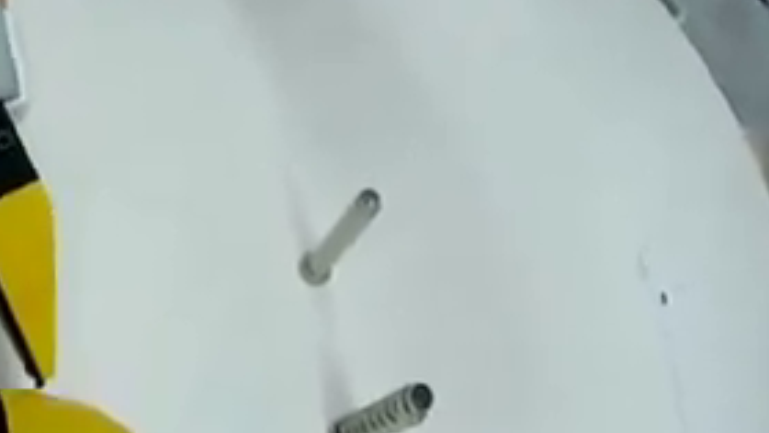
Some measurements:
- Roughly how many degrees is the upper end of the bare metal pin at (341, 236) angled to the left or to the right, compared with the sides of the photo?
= 39 degrees right
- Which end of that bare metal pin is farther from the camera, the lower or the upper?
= Lower
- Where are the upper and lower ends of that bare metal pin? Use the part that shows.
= (376, 191) and (304, 279)
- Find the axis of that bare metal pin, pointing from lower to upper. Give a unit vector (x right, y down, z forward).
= x=0.48, y=-0.52, z=-0.70
